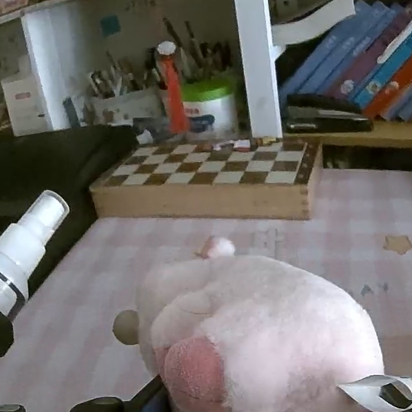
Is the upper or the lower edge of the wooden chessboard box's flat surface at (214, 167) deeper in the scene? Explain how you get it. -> Normal (right, down, forward): x=-0.17, y=-0.86, z=-0.48
Result: Upper.
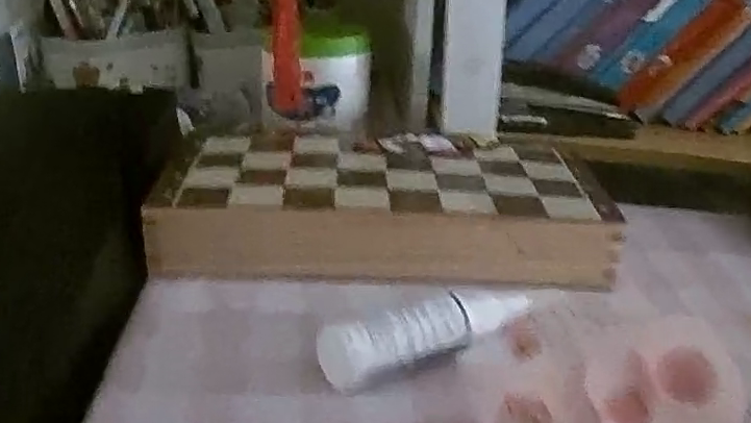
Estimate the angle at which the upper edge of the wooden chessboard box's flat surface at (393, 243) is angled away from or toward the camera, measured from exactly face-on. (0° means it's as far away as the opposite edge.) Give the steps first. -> Normal (right, down, forward): x=0.02, y=0.29, z=-0.96
Result: 19 deg toward.
